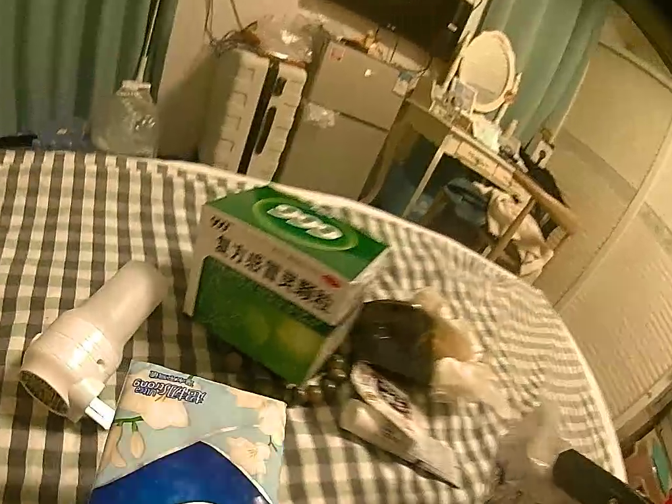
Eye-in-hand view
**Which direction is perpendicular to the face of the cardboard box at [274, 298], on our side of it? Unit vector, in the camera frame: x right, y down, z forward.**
x=-0.29, y=0.30, z=-0.91

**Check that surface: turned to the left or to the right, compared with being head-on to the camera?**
To the left.

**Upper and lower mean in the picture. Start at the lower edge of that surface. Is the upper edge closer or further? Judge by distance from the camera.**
Closer.

